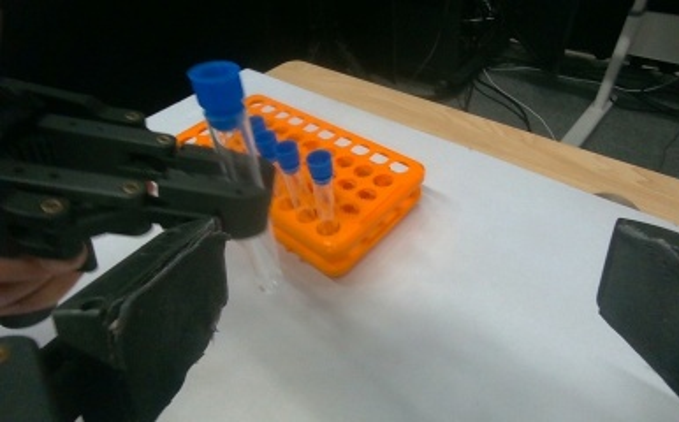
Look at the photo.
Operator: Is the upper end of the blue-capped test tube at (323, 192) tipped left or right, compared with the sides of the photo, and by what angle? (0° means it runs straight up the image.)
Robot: left by 8 degrees
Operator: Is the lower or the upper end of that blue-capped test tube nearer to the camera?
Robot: the upper end
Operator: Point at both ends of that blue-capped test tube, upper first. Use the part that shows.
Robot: (317, 150) and (329, 234)
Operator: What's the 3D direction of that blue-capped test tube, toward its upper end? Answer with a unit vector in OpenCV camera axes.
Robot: x=-0.06, y=-0.62, z=-0.78
